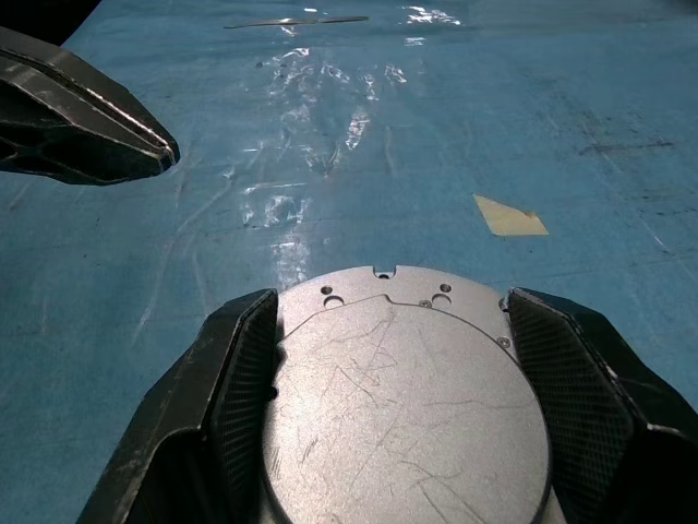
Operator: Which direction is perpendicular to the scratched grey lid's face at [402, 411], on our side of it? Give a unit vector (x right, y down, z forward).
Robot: x=-0.04, y=-0.72, z=-0.69
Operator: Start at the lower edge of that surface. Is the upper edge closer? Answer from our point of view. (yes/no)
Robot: No.
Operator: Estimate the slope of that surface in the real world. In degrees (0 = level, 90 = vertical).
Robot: 4 deg.
